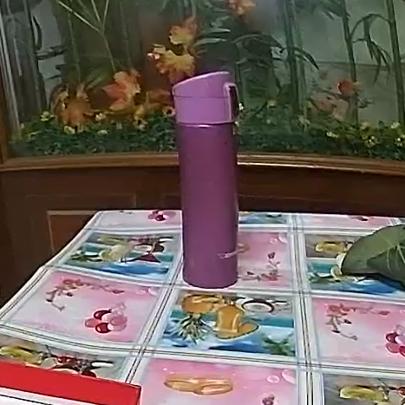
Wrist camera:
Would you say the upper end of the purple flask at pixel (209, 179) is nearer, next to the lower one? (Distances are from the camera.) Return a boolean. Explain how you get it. Ends: upper (201, 72); lower (211, 287)
Axis, lower to upper (right, down, forward): x=-0.02, y=-0.96, z=-0.27
Result: True
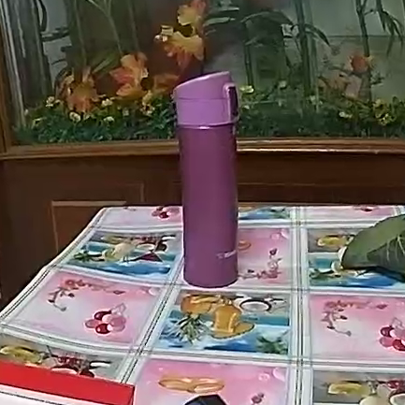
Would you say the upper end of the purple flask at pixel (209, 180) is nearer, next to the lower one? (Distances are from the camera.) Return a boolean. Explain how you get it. Ends: upper (204, 72); lower (208, 287)
Axis, lower to upper (right, down, forward): x=-0.01, y=-0.96, z=-0.29
Result: True
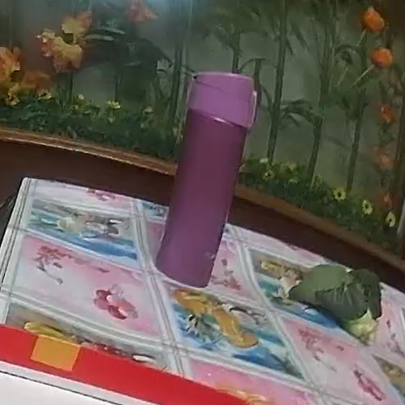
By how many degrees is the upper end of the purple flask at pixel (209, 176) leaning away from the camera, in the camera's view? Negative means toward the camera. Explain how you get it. Ends: upper (227, 69); lower (180, 284)
Axis, lower to upper (right, down, forward): x=0.30, y=-0.94, z=-0.17
Result: -7
